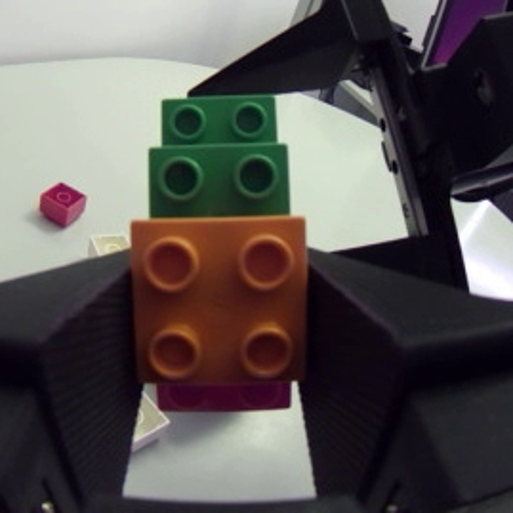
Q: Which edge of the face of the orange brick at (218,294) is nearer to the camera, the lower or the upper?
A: Upper.
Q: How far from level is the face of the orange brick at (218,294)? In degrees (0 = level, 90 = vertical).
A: 62 degrees.
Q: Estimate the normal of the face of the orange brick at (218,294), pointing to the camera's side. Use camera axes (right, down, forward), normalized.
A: (0.03, 0.15, -0.99)
